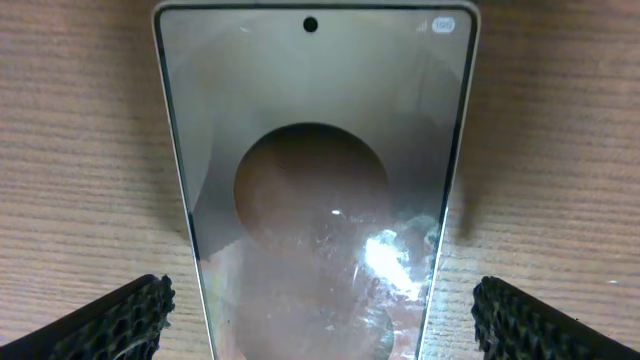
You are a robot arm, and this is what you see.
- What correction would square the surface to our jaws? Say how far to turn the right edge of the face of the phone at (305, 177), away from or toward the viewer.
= Turn it away from the viewer by 1°
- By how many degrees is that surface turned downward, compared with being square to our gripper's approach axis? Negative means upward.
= -4
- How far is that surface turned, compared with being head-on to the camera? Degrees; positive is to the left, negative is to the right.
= 5
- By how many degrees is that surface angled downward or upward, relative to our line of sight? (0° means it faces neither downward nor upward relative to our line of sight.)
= Down by 21°
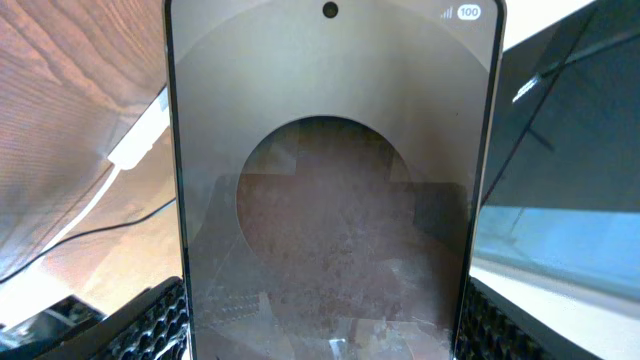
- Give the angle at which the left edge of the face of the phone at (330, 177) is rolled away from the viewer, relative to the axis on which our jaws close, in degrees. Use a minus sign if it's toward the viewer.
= 0
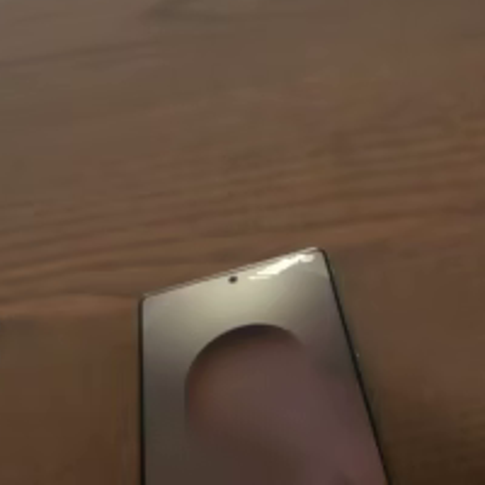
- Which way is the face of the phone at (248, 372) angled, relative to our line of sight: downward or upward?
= Up
